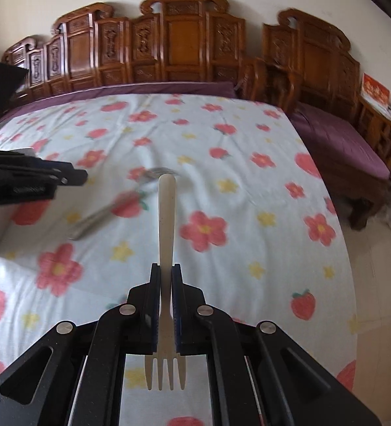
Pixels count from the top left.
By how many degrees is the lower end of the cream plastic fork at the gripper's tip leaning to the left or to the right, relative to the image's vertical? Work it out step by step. Ends: lower (x=163, y=390); upper (x=167, y=174)
Result: 1° left
